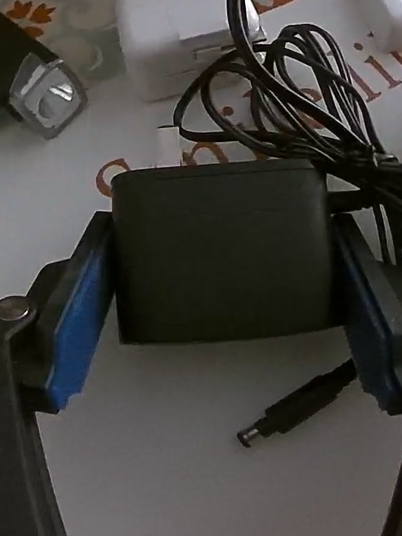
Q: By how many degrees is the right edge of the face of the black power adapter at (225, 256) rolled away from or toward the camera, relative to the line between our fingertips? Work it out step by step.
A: Normal (right, down, forward): (-0.10, -0.10, -0.99)
Line between the fingertips: (1.00, 0.01, -0.03)
Result: toward the camera by 4°
